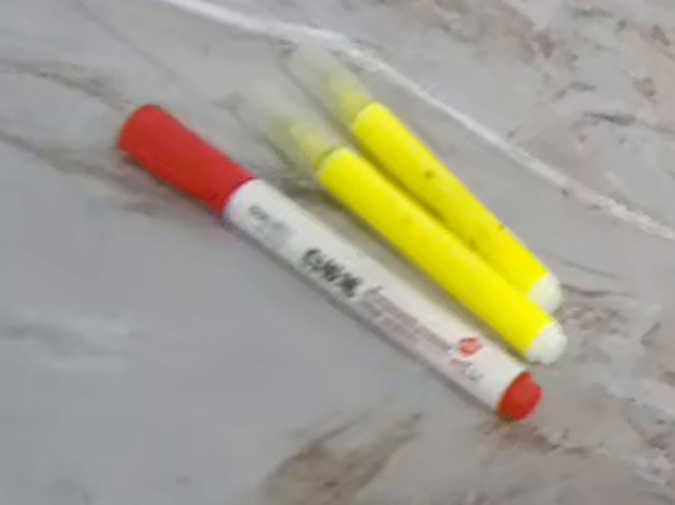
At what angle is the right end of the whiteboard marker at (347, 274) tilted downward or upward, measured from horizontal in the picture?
Down by 35°.

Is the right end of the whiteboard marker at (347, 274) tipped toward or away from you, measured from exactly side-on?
Toward.

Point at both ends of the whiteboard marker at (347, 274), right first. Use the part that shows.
(535, 408) and (128, 118)

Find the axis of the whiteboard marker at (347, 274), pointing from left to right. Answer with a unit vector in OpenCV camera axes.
[0.73, 0.54, -0.41]

